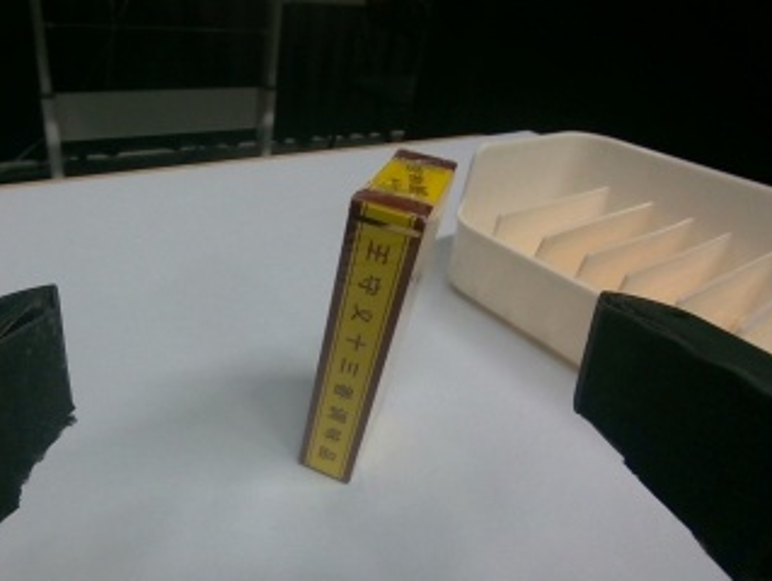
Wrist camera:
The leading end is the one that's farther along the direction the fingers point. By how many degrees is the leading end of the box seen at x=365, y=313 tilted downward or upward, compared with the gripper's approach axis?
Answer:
75° downward
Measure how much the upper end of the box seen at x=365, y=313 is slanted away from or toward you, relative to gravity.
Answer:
0°
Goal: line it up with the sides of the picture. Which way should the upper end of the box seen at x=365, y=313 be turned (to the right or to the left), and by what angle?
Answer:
turn it 16° to the left
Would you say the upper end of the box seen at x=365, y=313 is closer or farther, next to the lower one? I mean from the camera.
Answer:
closer
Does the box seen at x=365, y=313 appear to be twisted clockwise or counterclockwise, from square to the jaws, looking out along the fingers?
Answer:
clockwise
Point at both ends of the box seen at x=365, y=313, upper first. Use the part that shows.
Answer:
x=412, y=151 and x=318, y=473
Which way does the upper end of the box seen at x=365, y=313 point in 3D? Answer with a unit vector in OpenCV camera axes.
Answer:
[0.25, -0.83, -0.49]
